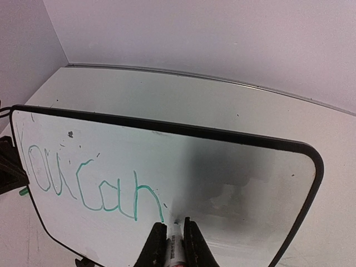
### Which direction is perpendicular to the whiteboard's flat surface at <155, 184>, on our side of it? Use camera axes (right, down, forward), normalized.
(-0.29, 0.30, -0.91)

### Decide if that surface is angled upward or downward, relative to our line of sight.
Downward.

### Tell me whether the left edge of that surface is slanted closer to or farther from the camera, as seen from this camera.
Farther from the camera.

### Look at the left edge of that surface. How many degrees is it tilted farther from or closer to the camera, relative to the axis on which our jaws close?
18 degrees farther from the camera.

